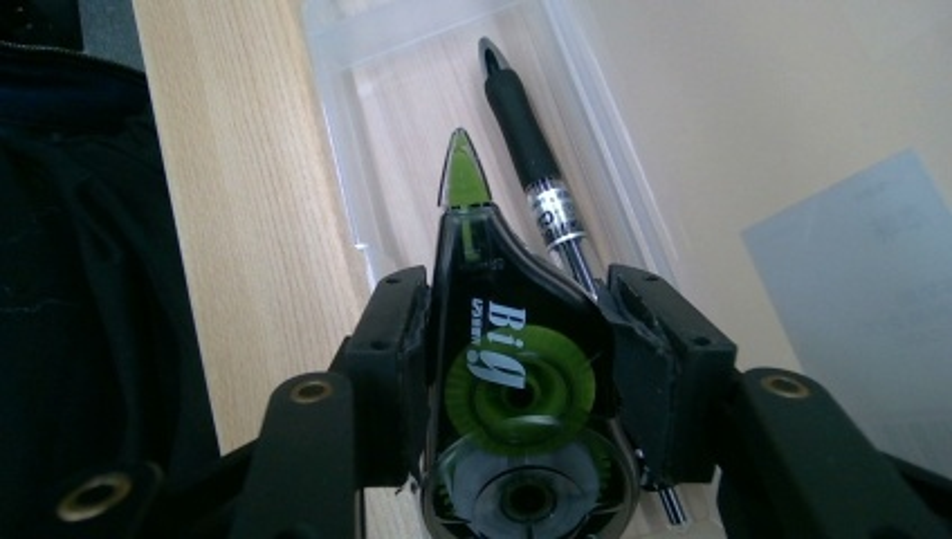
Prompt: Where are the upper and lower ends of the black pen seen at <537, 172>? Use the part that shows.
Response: <482, 38> and <589, 297>

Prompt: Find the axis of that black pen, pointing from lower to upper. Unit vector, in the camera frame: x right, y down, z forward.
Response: x=-0.34, y=-0.92, z=0.20

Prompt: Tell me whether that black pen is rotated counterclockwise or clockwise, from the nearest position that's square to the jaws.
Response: Counterclockwise.

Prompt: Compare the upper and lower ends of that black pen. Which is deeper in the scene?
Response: The upper end.

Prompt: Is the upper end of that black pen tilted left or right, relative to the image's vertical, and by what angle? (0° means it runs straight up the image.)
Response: 22 degrees left.

